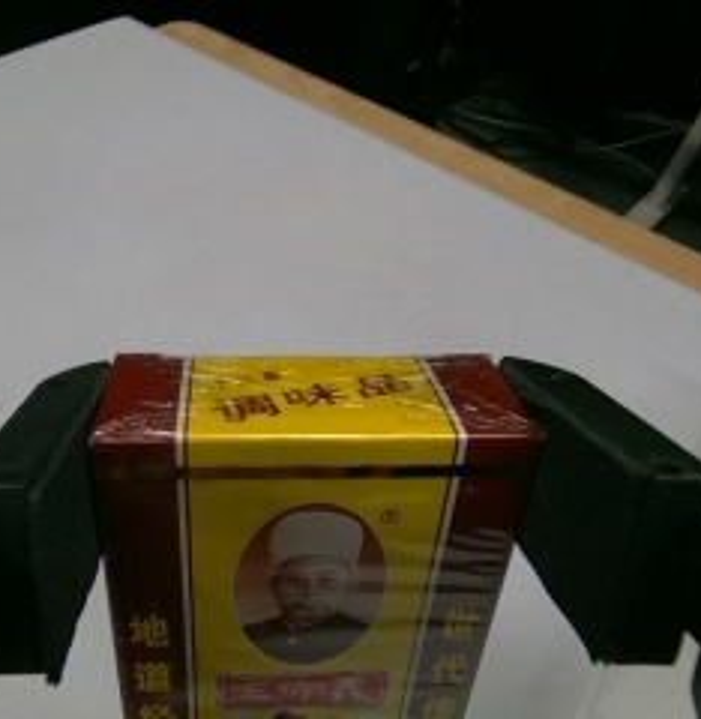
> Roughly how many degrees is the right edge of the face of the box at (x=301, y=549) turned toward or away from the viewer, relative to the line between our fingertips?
Away from the viewer by 2 degrees.
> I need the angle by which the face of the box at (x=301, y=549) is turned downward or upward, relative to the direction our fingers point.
Downward by 7 degrees.
